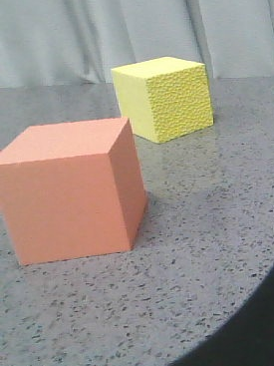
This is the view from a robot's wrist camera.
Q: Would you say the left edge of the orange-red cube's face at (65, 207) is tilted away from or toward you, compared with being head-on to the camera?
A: Away.
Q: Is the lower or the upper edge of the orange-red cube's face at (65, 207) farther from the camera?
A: Lower.
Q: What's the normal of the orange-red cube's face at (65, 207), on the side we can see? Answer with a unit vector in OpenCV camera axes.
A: (-0.13, 0.43, -0.89)
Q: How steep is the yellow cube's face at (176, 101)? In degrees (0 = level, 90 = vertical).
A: 90°.
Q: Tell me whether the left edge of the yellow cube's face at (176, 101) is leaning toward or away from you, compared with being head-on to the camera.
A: Toward.
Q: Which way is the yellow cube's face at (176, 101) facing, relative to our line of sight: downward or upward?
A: Down.
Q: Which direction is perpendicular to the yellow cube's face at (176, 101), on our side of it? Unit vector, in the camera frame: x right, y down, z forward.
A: (0.46, 0.28, -0.84)
